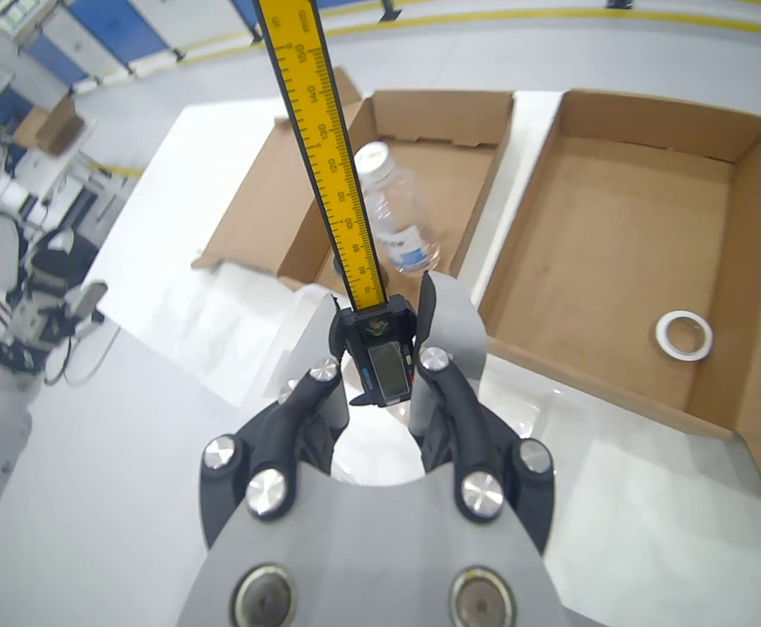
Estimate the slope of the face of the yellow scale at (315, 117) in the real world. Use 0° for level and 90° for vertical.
58 degrees
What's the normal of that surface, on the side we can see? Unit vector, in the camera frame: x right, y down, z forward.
[0.21, 0.54, -0.81]
